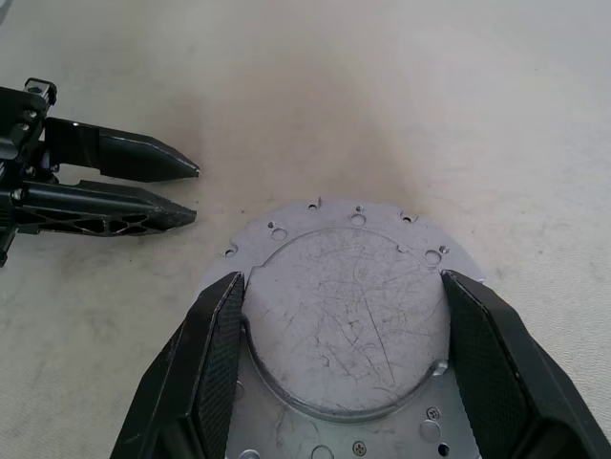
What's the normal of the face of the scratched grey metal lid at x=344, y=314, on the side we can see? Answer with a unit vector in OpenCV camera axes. x=-0.05, y=-0.61, z=-0.79
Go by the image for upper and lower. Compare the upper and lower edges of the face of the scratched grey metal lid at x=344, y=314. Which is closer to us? Lower.
